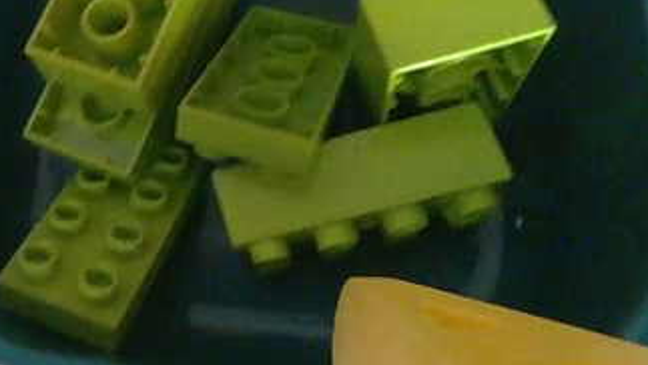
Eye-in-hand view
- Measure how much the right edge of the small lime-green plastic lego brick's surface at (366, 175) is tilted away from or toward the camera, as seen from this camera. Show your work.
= Normal (right, down, forward): x=0.04, y=-0.21, z=-0.98
Result: away by 5 degrees
